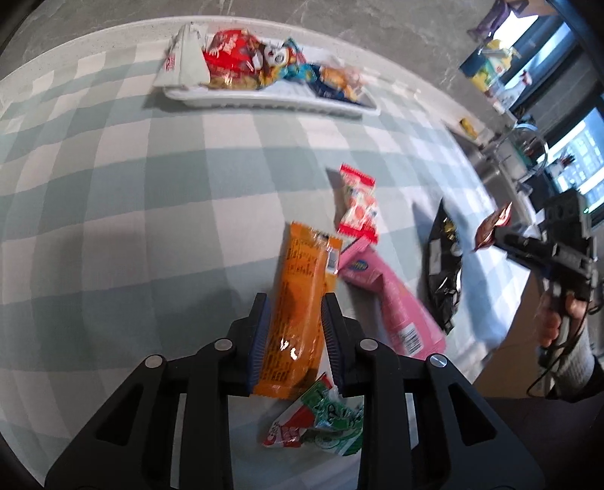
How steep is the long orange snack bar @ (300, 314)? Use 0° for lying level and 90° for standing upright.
2 deg.
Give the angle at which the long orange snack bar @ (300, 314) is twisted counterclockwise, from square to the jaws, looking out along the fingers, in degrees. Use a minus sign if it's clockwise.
-14
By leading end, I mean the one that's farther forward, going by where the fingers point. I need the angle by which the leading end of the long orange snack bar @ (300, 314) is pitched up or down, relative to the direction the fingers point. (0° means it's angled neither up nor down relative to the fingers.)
49 deg up.
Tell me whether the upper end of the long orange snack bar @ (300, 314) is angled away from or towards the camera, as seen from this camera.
Away.
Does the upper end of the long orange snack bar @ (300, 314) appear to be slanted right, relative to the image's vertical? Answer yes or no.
Yes.
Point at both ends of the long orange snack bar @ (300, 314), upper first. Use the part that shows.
(316, 226) and (282, 400)
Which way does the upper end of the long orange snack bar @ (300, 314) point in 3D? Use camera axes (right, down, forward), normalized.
[0.18, -0.89, 0.42]
